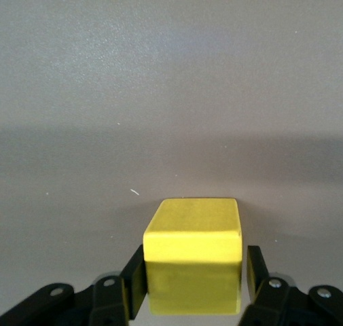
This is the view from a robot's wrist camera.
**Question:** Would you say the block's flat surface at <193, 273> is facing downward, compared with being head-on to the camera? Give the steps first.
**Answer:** Normal (right, down, forward): x=-0.18, y=0.17, z=-0.97
Result: yes

